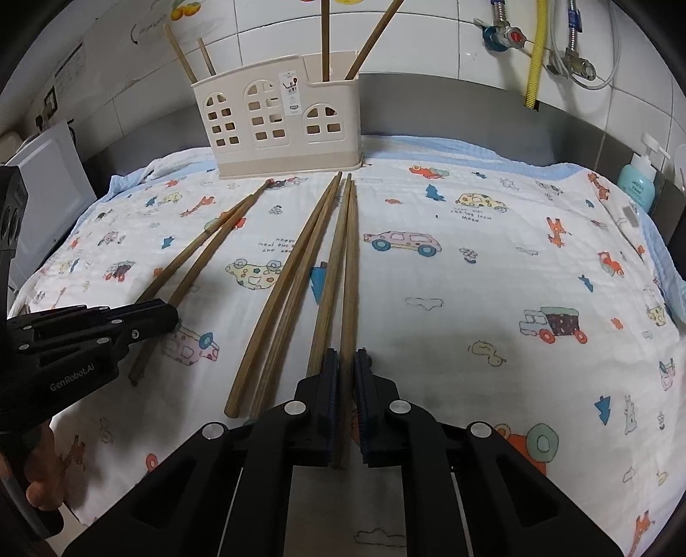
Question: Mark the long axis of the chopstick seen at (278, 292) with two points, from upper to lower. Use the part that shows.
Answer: (338, 171) and (228, 416)

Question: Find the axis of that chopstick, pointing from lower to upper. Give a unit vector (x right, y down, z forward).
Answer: (0.20, -0.72, 0.67)

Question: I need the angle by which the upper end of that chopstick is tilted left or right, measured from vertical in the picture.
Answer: Right by 24°.

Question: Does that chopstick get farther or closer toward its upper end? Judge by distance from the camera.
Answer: Farther.

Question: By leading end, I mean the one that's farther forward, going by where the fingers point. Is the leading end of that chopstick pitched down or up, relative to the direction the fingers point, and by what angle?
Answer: Up by 35°.

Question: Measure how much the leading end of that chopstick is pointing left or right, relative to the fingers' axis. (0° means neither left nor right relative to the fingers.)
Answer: Right by 14°.

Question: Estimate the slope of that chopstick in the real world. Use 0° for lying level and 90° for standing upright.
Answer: 0°.

